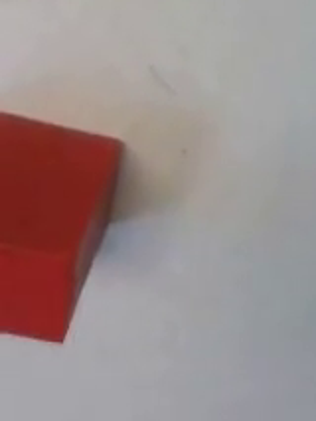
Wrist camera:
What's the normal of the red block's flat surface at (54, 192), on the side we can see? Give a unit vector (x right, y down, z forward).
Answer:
x=0.12, y=-0.57, z=-0.81
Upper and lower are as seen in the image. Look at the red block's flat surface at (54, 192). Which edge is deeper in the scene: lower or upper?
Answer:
Upper
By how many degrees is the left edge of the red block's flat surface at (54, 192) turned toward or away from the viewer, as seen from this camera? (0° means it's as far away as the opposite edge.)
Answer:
5° toward
